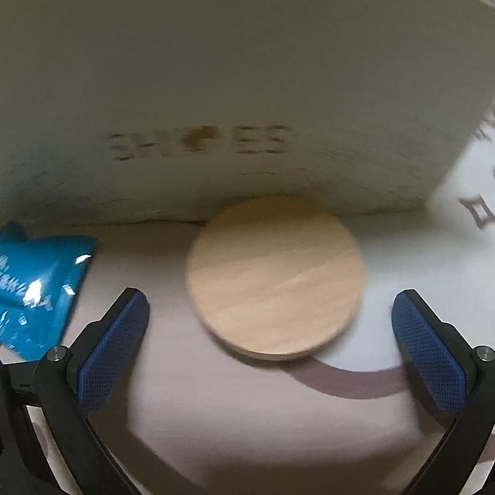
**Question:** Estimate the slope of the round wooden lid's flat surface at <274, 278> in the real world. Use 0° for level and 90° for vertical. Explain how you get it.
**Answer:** Normal (right, down, forward): x=0.00, y=-0.40, z=-0.91
Up: x=0.01, y=-0.49, z=-0.87
Result: 6°

